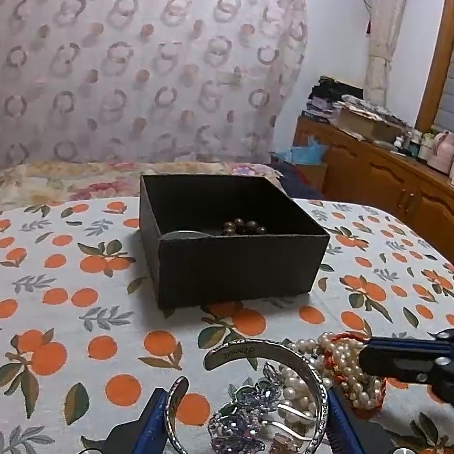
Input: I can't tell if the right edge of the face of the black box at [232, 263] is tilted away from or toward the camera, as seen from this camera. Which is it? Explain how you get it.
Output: Normal (right, down, forward): x=0.31, y=0.48, z=-0.82
Result: Away from the camera
